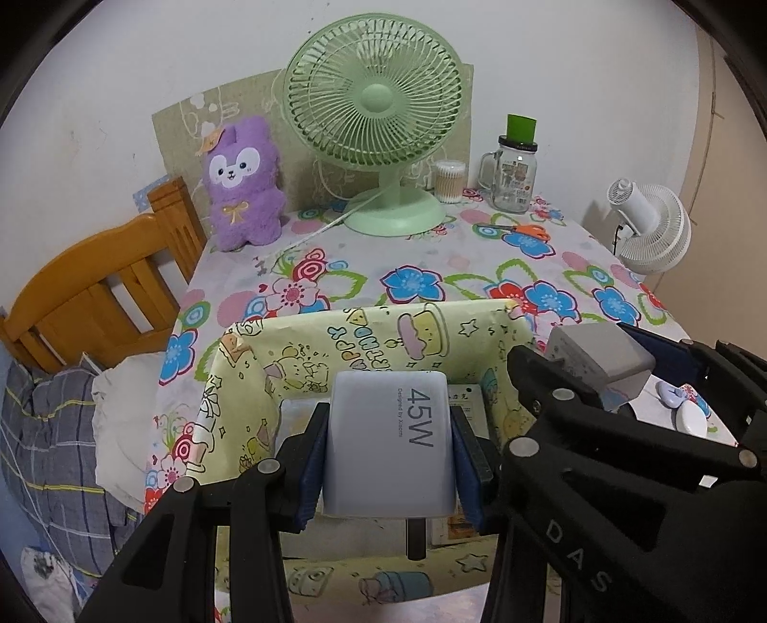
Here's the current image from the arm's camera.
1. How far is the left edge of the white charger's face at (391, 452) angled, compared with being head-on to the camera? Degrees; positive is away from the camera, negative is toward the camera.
0
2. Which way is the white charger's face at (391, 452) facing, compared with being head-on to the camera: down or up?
Up
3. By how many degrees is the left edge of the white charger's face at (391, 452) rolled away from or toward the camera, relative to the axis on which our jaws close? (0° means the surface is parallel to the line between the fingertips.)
2° away from the camera
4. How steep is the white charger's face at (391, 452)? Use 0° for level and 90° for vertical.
5°
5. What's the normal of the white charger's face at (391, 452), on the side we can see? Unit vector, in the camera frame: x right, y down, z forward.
(-0.03, -0.65, -0.76)
